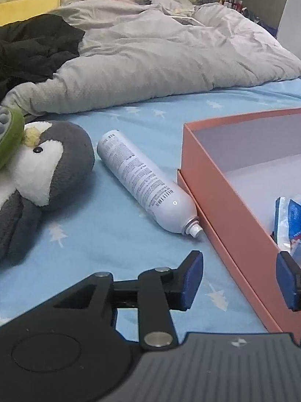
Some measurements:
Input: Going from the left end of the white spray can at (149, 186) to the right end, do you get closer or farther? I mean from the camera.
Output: closer
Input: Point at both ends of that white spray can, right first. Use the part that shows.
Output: (200, 232) and (101, 137)
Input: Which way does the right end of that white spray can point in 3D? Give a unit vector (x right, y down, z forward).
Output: (0.63, 0.61, -0.48)
